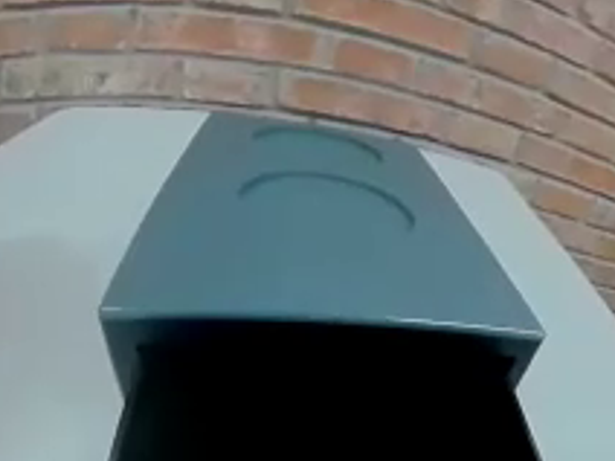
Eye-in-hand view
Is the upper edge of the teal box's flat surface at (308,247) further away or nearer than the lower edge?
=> further away
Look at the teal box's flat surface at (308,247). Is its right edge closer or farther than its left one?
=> farther
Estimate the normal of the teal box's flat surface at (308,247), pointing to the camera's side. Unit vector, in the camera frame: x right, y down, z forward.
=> (0.13, -0.90, -0.43)
